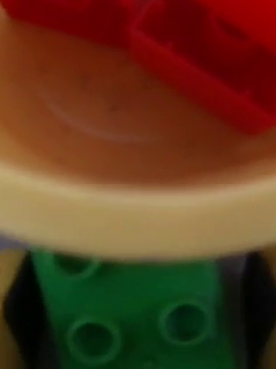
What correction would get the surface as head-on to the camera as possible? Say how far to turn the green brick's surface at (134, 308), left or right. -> Turn it 1 deg right.
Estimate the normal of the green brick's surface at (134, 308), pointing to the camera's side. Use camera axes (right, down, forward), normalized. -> [-0.01, -0.03, -1.00]
